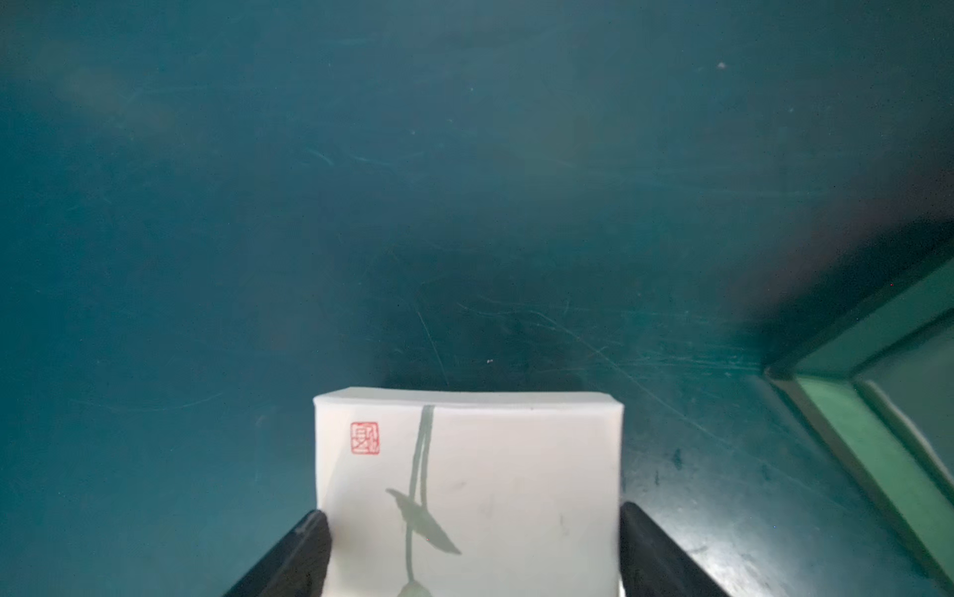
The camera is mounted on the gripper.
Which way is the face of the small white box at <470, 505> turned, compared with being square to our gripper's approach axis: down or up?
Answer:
up
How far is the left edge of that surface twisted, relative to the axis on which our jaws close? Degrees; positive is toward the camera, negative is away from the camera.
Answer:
-4
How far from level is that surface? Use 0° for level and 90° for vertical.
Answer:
6 deg
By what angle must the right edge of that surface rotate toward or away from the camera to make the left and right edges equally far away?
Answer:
turn it 5 deg away from the camera
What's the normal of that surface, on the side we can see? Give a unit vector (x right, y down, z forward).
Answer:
x=-0.06, y=-0.03, z=-1.00
